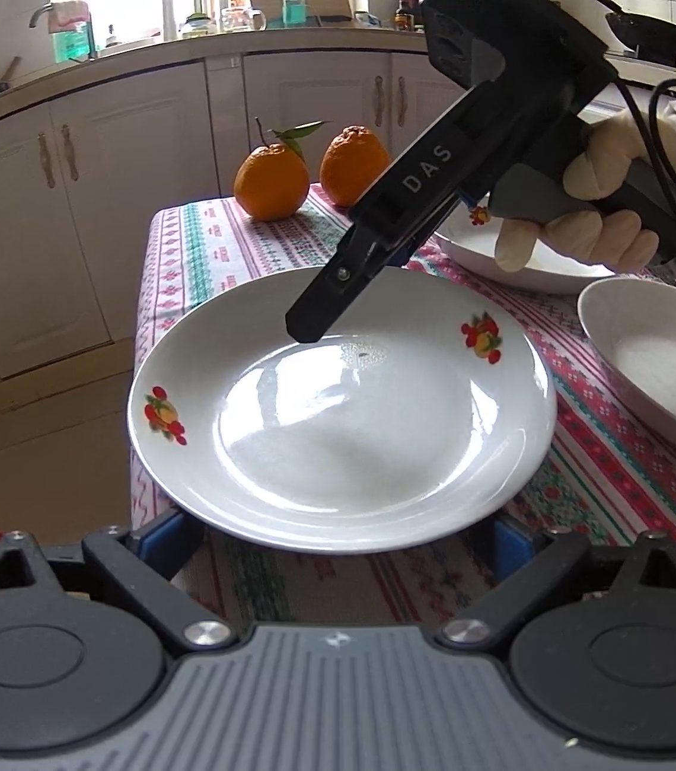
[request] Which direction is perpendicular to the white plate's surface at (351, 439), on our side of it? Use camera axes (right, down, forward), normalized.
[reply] [-0.03, -0.75, -0.66]
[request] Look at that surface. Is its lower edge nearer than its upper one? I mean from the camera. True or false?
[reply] True
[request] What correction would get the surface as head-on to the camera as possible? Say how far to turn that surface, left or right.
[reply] Turn it right by 1°
